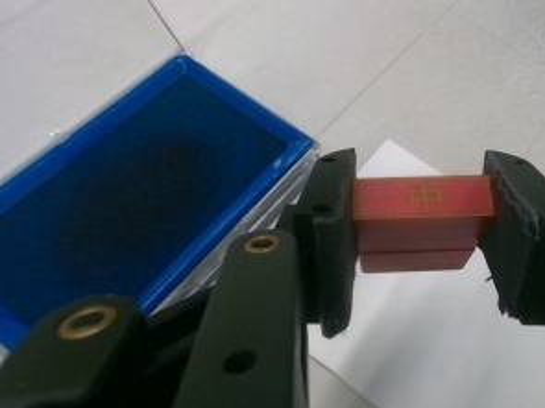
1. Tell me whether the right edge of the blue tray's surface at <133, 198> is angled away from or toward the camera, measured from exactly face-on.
Toward the camera
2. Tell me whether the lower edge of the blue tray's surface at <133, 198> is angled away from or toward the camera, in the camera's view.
Toward the camera
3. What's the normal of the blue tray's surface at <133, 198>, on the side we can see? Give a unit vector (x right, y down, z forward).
[-0.15, -0.43, -0.89]
